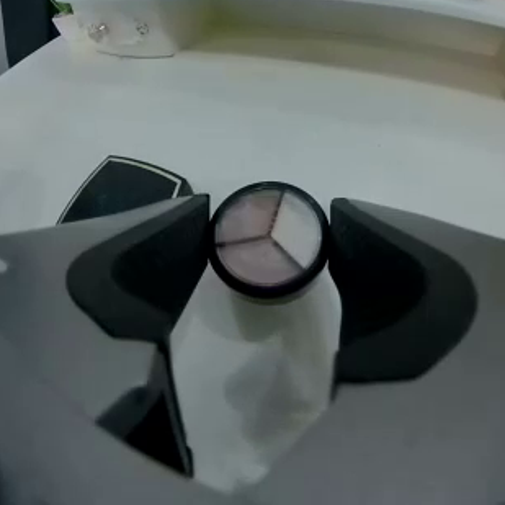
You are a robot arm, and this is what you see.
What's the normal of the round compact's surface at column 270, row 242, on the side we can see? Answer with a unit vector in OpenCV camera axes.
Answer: x=-0.04, y=-0.09, z=-1.00
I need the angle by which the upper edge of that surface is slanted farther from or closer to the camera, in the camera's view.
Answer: farther from the camera by 7°
